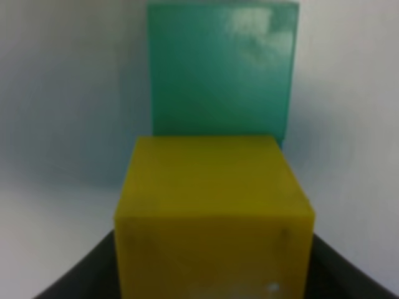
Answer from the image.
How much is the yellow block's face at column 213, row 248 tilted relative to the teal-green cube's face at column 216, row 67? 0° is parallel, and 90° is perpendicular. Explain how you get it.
Normal (right, down, forward): [0.01, 0.39, -0.92]
Other normal: [0.01, 0.40, -0.92]
Result: 1 degree
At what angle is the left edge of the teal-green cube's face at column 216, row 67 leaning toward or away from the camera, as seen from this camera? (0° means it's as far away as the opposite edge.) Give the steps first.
Normal (right, down, forward): [0.01, 0.40, -0.92]
Result: 3 degrees toward
